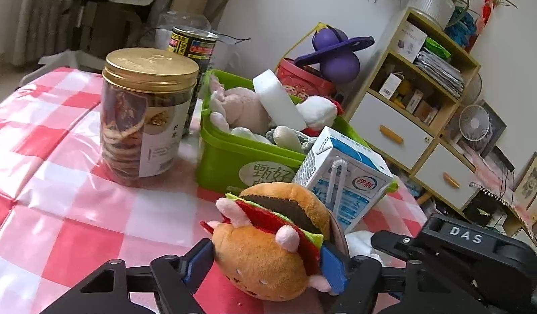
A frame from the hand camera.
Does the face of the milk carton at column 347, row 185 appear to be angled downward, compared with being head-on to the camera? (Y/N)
Y
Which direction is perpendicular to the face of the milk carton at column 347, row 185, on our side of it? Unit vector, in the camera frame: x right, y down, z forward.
x=-0.04, y=0.49, z=-0.87
